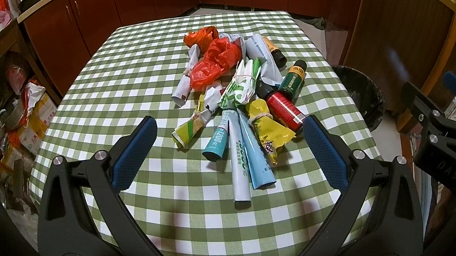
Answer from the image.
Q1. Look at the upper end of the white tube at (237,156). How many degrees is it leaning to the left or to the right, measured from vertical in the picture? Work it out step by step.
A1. Ends: upper (233,109); lower (242,202)
Result: 6° left

